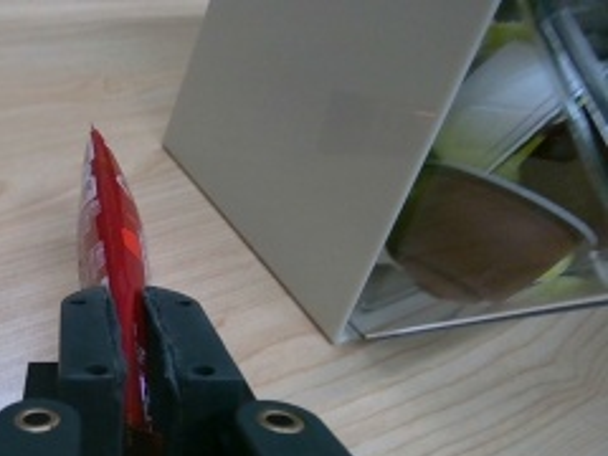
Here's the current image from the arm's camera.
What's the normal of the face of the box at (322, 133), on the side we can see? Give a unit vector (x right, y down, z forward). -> (-0.65, 0.19, -0.73)
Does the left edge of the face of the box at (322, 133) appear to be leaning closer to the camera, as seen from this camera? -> No.
